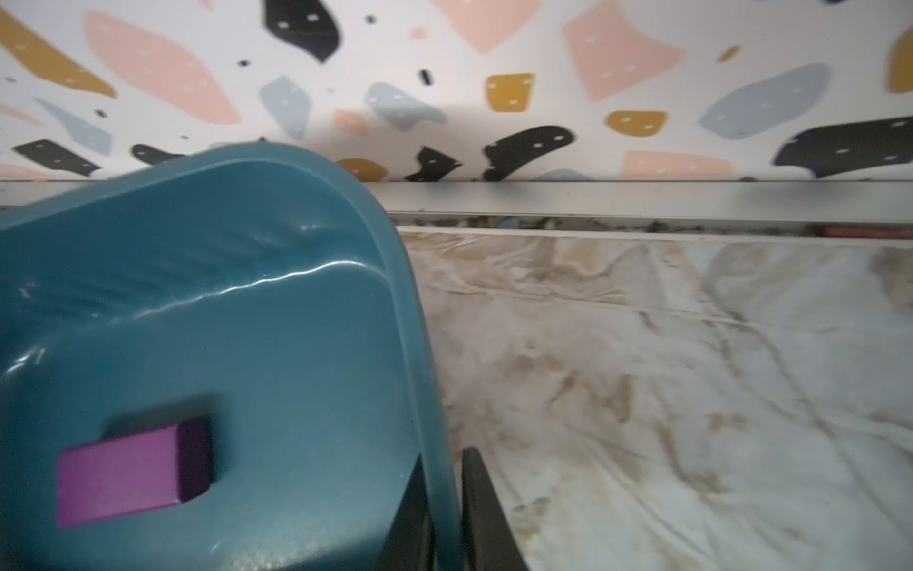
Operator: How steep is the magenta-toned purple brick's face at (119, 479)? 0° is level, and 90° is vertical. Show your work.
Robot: Normal (right, down, forward): [-0.09, -0.18, -0.98]
Up: [-0.15, -0.32, -0.94]
Result: 9 degrees
